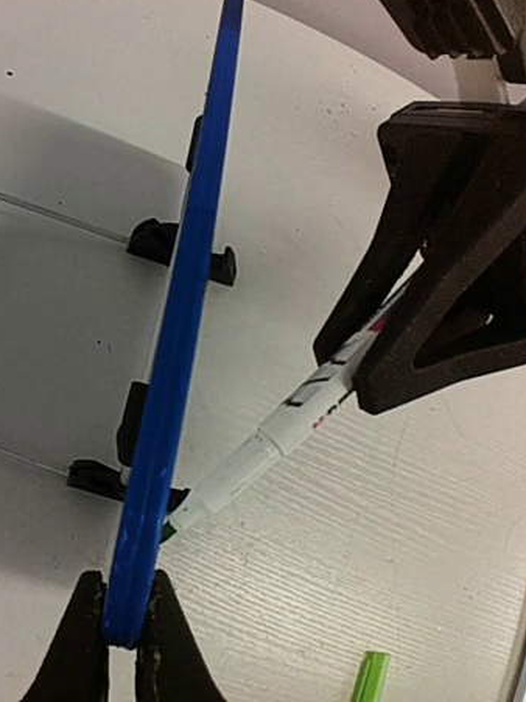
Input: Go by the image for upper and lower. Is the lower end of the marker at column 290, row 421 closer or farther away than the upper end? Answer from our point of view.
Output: closer
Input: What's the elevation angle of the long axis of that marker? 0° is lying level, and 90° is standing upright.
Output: 19 deg
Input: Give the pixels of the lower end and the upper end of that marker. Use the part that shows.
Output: column 163, row 540 and column 408, row 292
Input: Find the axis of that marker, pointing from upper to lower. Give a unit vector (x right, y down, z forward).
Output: x=-0.70, y=0.68, z=-0.24
